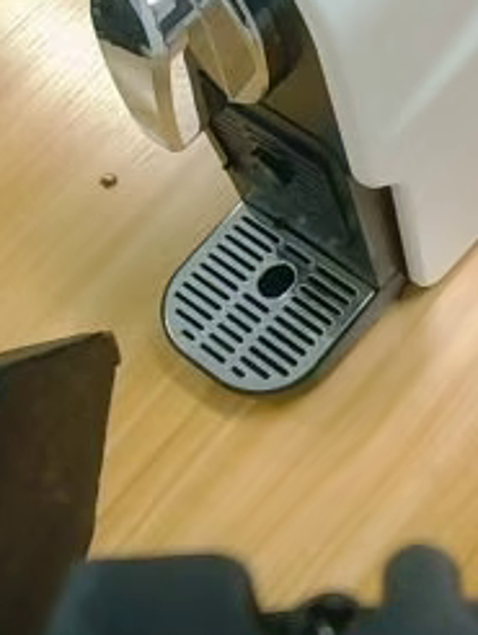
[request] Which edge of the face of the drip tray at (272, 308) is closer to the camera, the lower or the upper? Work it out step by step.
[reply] Normal (right, down, forward): x=-0.26, y=-0.41, z=-0.87
Result: the lower edge
